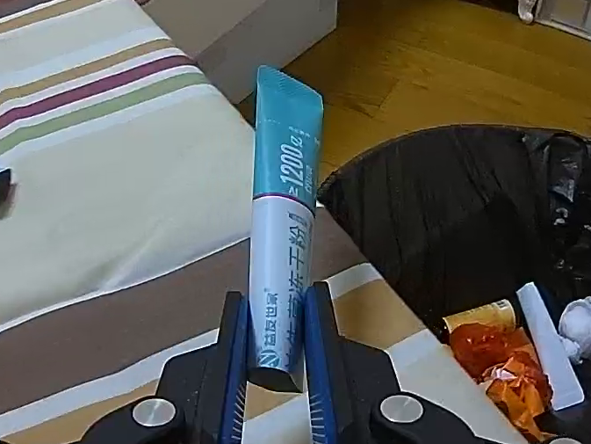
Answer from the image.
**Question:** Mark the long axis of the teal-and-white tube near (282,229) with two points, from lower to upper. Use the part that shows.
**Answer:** (272,390) and (292,68)

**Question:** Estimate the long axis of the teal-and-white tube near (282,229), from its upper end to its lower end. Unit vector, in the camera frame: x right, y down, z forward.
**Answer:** [-0.03, 0.81, -0.58]

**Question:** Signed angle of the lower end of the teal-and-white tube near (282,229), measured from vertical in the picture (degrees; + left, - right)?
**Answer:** 3

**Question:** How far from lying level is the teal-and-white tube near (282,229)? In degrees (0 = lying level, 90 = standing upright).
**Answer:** 4°

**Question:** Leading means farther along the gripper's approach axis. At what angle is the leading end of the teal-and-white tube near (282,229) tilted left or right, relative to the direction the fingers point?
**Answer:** 4° right

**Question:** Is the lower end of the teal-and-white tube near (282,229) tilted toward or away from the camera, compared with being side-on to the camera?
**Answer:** toward

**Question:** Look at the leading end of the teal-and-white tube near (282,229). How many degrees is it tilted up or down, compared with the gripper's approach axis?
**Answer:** 34° up

